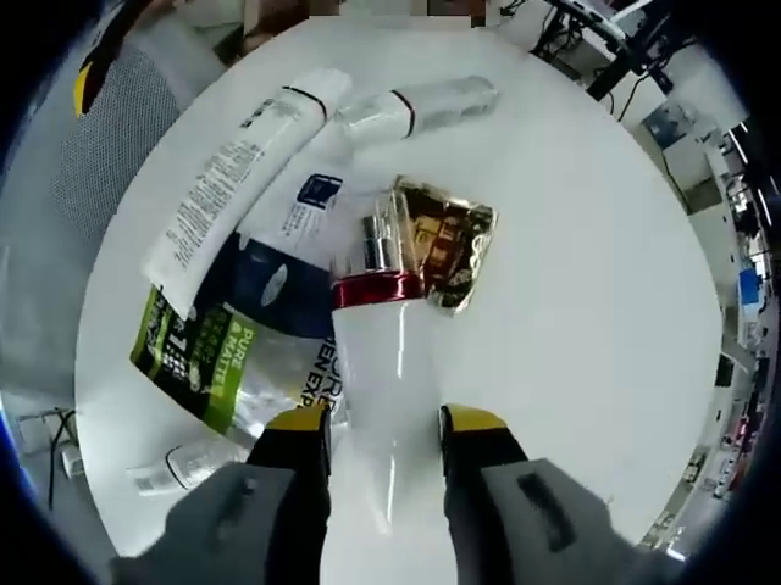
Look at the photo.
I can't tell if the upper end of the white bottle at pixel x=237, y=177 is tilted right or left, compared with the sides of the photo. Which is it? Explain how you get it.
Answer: Ends: upper x=342, y=70; lower x=165, y=308
Result: right
